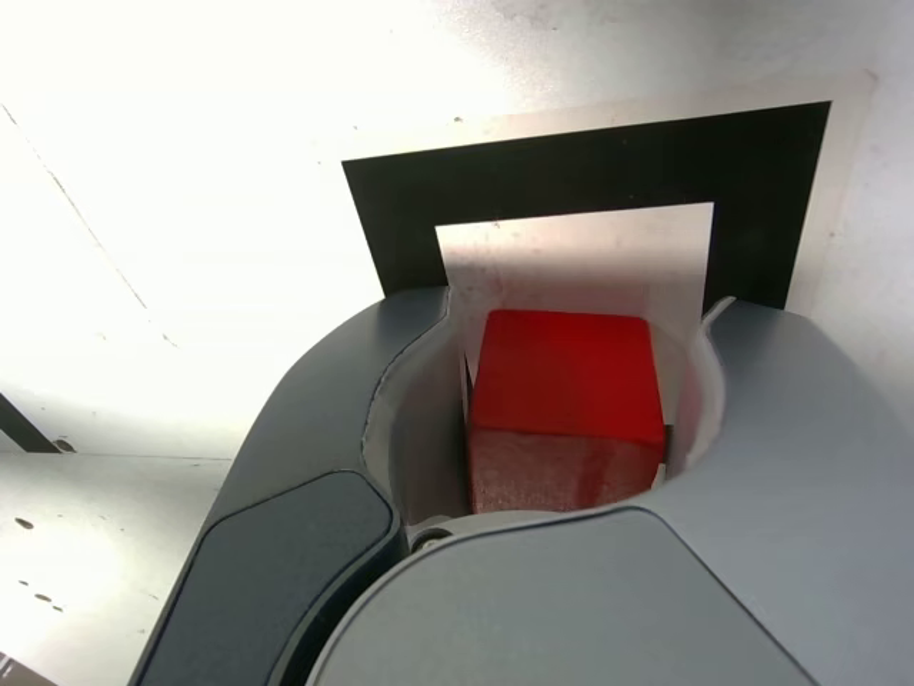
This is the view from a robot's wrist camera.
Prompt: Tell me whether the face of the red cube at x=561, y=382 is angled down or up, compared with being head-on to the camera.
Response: Up.

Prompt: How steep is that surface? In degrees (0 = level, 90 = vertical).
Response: 86°.

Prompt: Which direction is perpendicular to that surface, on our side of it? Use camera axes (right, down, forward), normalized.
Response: (-0.08, -0.71, -0.70)

